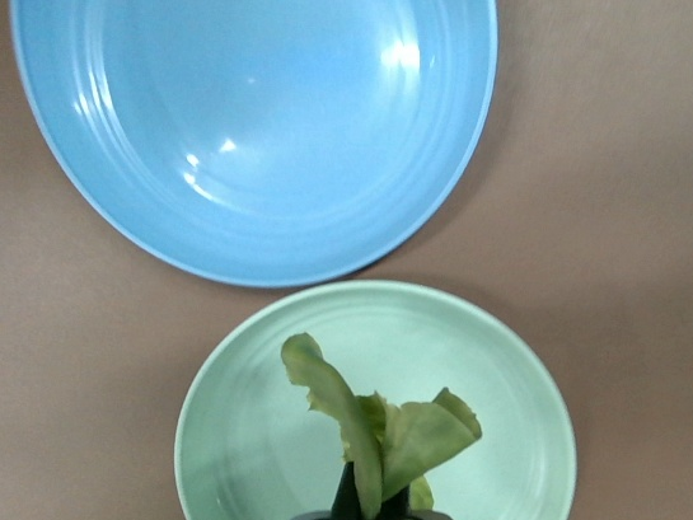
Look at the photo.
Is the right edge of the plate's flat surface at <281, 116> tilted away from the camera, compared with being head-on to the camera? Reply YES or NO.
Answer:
NO
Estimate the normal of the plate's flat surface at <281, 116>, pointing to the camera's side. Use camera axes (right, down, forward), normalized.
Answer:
x=-0.17, y=0.10, z=-0.98
